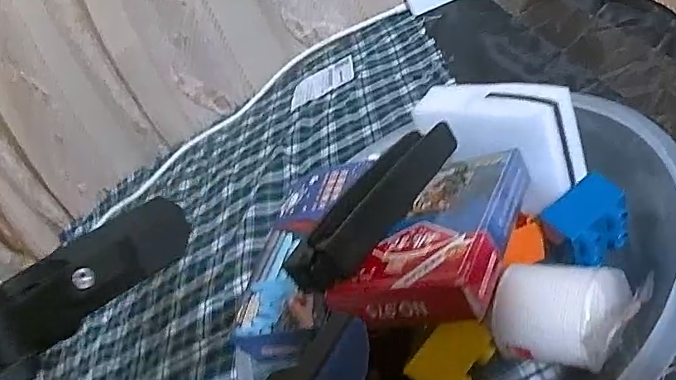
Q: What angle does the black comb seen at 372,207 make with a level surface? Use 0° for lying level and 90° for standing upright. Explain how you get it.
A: Ends: upper 447,125; lower 299,290
Axis, lower to upper (right, down, forward): (0.60, -0.59, 0.55)
Up: (-0.52, -0.71, -0.47)
Result: 9 deg
